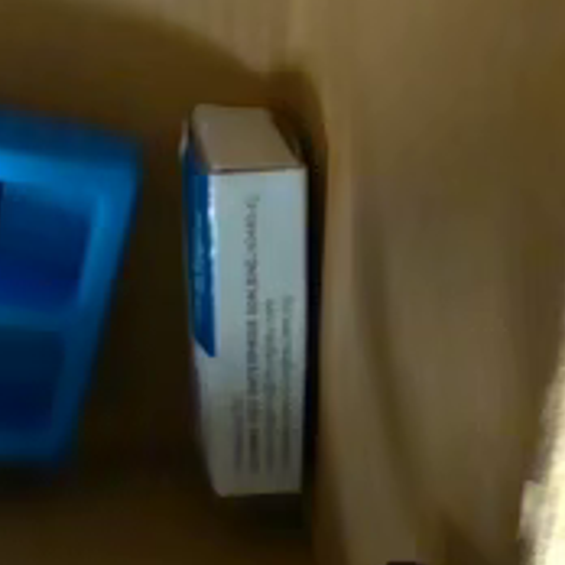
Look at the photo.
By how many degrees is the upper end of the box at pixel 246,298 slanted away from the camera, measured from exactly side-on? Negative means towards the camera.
-22
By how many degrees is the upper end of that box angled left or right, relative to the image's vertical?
Left by 1 deg.
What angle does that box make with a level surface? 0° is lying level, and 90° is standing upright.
5 deg.
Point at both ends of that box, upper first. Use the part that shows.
244,106 and 249,494
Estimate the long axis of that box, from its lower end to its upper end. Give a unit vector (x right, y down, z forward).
(0.00, -0.94, -0.35)
